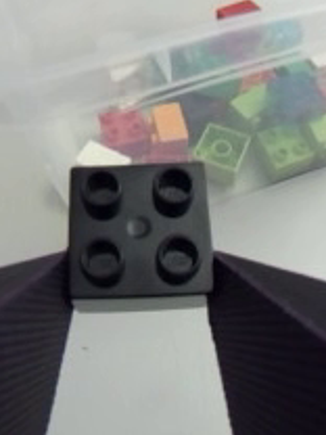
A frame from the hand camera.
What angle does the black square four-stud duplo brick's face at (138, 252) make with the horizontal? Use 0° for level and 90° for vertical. 9°
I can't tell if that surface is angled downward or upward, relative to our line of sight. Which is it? upward
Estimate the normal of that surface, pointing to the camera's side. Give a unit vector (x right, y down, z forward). (0.02, -0.32, -0.95)
